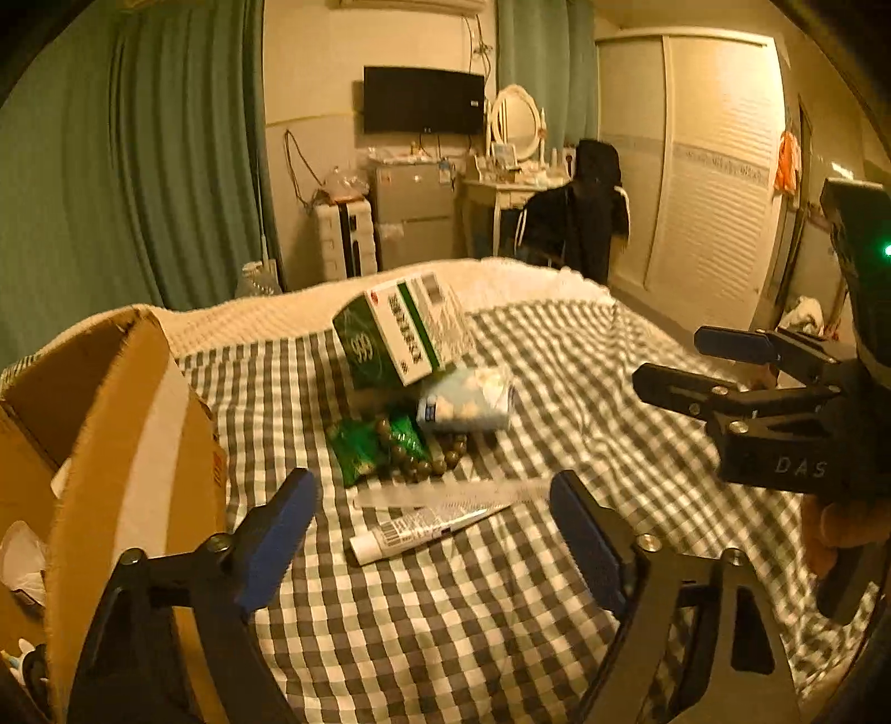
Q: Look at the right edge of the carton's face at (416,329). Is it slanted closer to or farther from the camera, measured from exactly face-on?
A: farther
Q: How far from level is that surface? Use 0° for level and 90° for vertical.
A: 53°
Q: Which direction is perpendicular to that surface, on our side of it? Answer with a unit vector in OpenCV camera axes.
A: (0.55, -0.11, -0.83)
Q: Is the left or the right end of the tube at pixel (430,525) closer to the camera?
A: left
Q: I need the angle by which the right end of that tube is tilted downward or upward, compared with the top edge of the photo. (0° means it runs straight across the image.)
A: 18° up
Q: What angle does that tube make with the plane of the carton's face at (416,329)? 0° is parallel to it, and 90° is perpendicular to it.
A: 9°
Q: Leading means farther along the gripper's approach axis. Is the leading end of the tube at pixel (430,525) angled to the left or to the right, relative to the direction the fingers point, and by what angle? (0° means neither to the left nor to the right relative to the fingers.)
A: 66° right
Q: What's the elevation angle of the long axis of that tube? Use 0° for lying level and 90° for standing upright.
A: 8°
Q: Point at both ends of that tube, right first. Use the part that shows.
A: (508,497) and (351,549)
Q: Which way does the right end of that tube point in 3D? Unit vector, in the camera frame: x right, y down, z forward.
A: (0.89, -0.15, 0.43)
